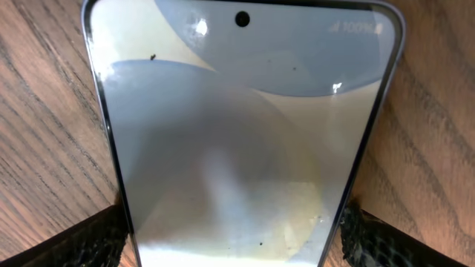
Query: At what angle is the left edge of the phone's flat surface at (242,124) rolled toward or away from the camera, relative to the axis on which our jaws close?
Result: 0 degrees
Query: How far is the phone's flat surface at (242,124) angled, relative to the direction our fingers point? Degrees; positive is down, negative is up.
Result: 1
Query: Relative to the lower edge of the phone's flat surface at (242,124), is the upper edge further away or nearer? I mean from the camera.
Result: nearer
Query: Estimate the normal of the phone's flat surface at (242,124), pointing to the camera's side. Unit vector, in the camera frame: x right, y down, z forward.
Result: [-0.01, 0.45, -0.89]
